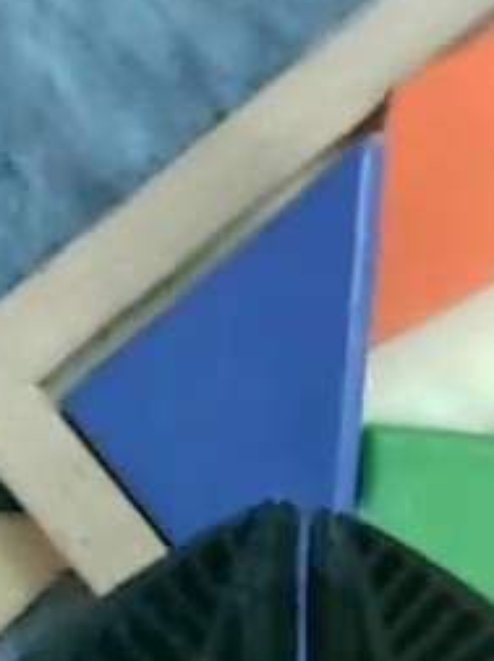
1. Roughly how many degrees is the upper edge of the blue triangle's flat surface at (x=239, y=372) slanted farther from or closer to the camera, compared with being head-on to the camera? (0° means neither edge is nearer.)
closer by 4°
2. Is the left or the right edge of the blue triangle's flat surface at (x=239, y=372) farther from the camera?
left
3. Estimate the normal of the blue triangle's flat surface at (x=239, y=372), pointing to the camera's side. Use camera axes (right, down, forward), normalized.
(-0.45, 0.02, -0.89)
